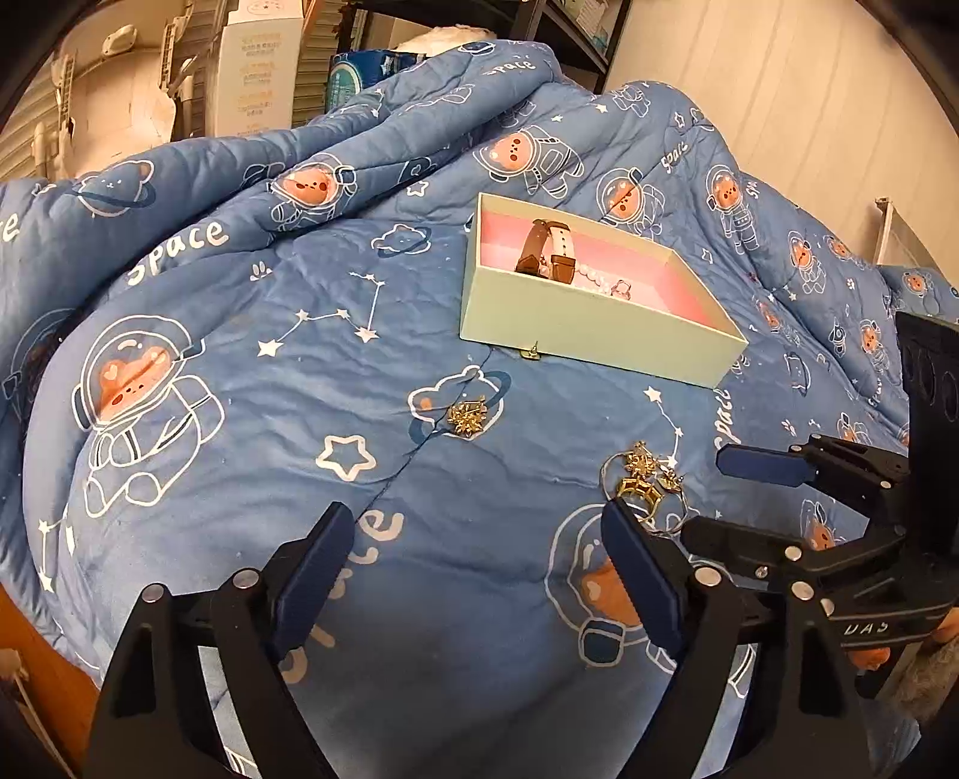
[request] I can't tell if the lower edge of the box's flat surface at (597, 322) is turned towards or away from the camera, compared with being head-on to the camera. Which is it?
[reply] away from the camera
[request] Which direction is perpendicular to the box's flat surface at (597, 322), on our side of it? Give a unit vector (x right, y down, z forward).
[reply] (0.00, 0.71, -0.70)
